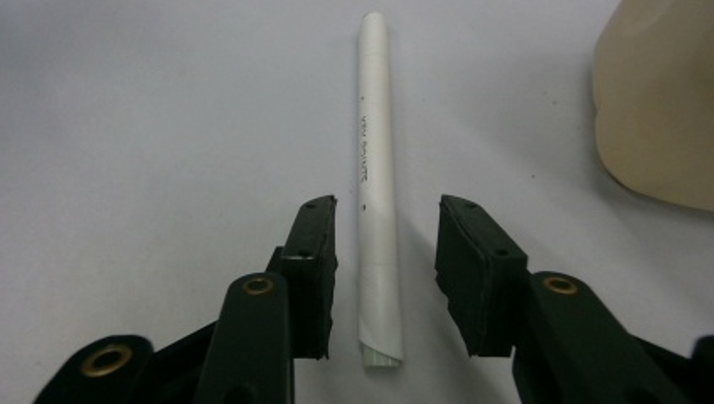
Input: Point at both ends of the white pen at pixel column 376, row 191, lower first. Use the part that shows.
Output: column 379, row 366 and column 372, row 12
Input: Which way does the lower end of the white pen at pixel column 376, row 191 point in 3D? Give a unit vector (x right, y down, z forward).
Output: [-0.01, 0.89, -0.45]
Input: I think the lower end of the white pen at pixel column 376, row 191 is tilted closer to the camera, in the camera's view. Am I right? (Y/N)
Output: Y
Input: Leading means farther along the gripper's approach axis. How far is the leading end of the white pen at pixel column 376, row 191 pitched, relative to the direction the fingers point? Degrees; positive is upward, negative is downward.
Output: 45
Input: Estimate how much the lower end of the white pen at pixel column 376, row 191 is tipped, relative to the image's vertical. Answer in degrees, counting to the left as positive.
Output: -1
